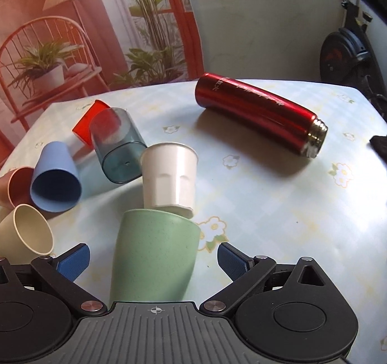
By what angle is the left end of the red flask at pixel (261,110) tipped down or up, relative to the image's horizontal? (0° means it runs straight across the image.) 26 degrees up
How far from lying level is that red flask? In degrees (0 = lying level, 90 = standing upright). 1 degree
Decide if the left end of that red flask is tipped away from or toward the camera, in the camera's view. Away from the camera
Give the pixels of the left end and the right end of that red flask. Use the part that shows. (196,83) and (322,144)
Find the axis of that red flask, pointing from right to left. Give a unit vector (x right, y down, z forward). x=-0.70, y=-0.54, z=0.47
